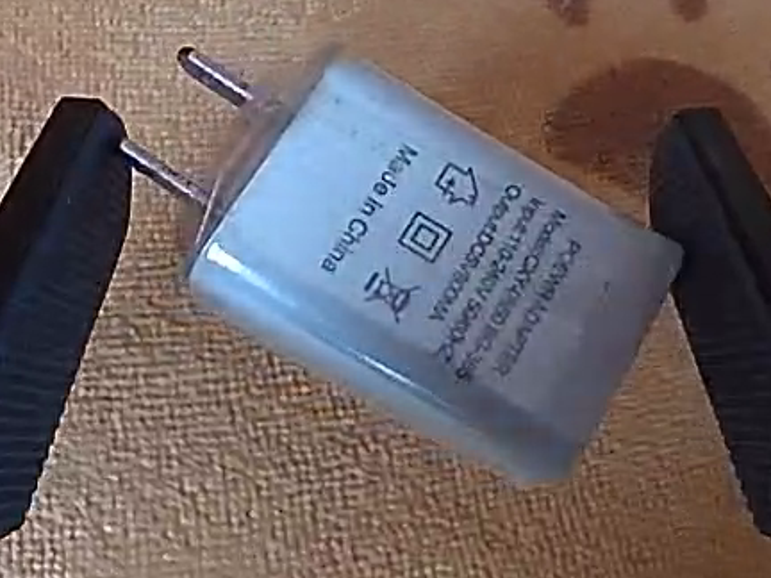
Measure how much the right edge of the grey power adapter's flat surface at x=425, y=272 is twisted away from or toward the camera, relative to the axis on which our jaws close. Away from the camera by 4 deg
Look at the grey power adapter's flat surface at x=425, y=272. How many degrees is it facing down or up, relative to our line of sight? Up by 14 deg
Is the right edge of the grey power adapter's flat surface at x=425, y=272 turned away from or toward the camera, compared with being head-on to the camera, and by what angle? Away from the camera by 8 deg
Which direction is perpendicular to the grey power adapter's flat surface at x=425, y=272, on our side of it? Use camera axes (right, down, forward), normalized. [0.09, -0.23, -0.97]
